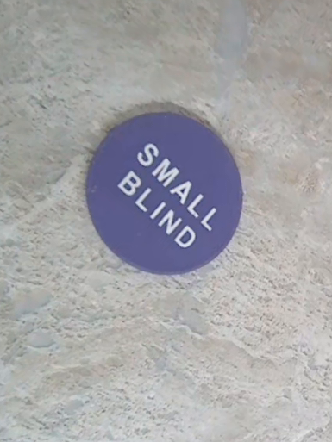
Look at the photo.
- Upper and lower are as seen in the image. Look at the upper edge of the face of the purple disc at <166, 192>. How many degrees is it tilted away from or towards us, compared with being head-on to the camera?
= 1 deg towards
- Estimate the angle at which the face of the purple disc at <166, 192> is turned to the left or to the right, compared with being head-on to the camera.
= 7 deg right
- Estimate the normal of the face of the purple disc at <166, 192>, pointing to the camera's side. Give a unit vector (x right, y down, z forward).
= [0.12, 0.07, -0.99]
